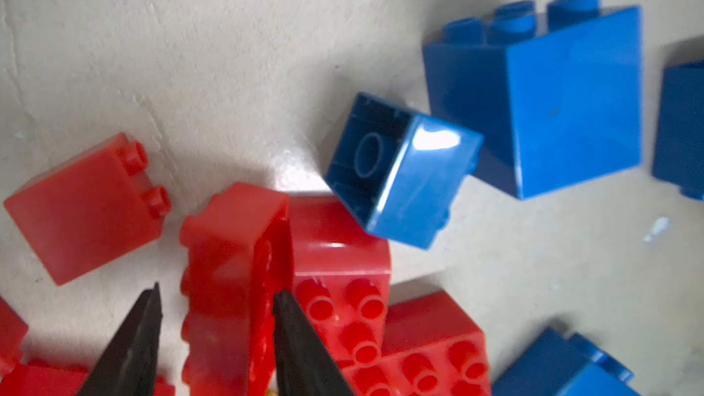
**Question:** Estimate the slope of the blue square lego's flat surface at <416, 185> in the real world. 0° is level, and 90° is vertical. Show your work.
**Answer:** Normal (right, down, forward): (0.34, 0.40, -0.85)
Up: (0.37, 0.41, -0.83)
Result: 2 degrees.

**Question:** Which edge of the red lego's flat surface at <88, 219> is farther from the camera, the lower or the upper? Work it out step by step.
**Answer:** Normal (right, down, forward): (0.38, 0.42, -0.82)
Result: The lower edge.

